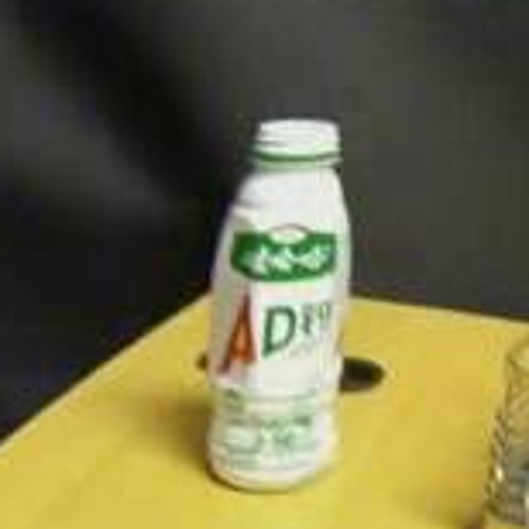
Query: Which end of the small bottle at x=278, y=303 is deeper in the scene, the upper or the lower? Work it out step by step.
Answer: Ends: upper x=296, y=121; lower x=273, y=490
Axis, lower to upper (right, down, forward): x=0.01, y=-0.99, z=-0.15
Result: Lower
